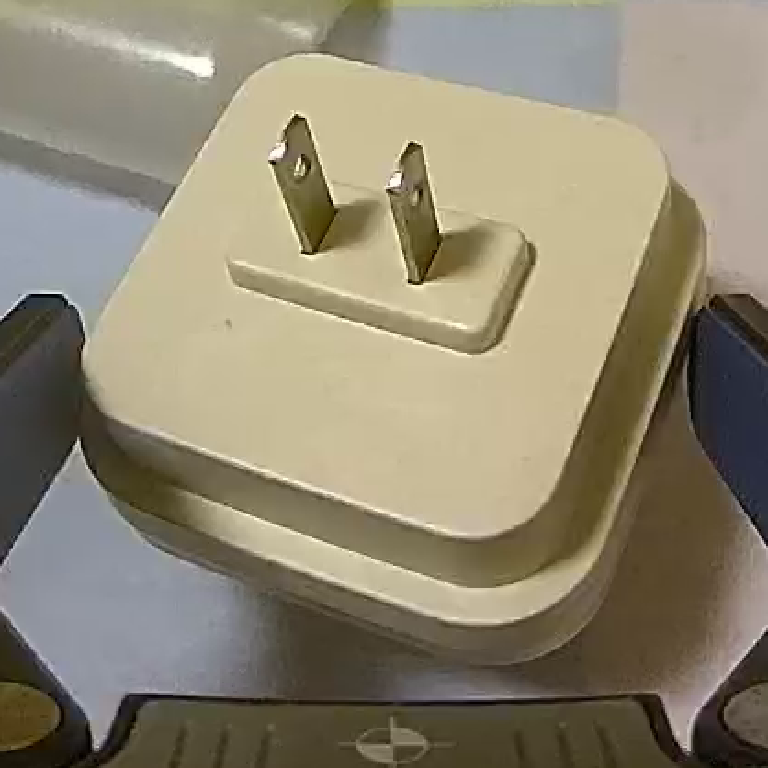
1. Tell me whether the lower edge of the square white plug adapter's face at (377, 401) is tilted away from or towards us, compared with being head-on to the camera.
Towards.
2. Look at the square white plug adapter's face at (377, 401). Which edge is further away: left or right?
Left.
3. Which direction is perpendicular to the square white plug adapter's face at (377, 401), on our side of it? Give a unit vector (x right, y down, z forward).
x=-0.15, y=-0.42, z=-0.89
